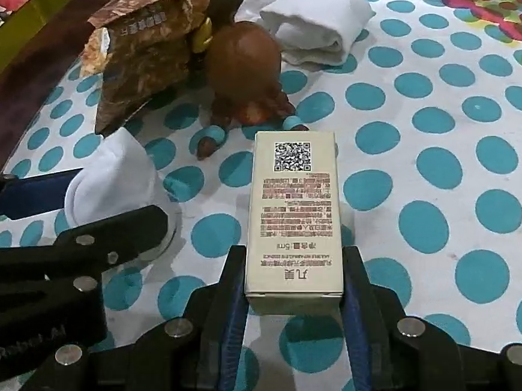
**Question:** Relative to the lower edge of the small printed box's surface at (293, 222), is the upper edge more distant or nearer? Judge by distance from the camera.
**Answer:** more distant

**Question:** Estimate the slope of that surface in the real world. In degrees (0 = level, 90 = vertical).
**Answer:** 9°

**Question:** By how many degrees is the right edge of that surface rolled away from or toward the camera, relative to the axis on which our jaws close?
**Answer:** 2° toward the camera

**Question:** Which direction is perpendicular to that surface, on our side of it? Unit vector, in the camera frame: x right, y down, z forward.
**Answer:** x=-0.10, y=-0.51, z=-0.86

